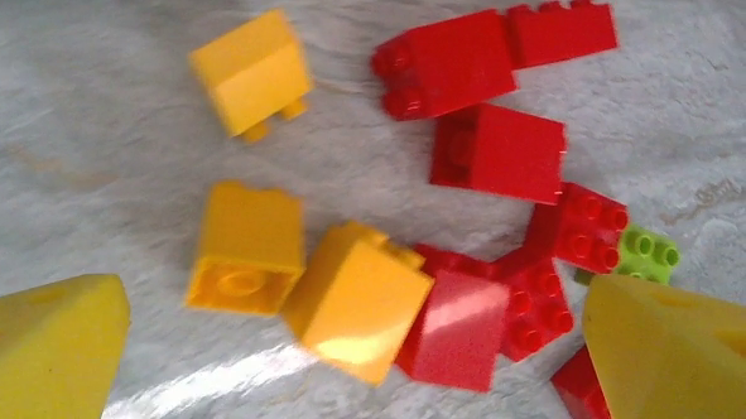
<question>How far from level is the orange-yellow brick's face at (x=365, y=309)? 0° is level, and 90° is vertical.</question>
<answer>1 degree</answer>
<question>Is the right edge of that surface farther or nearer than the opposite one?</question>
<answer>Farther</answer>
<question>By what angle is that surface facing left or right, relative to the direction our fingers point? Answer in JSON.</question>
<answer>{"direction": "right", "degrees": 20}</answer>
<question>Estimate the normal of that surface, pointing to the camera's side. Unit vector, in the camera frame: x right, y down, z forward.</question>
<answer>x=0.34, y=0.10, z=-0.94</answer>
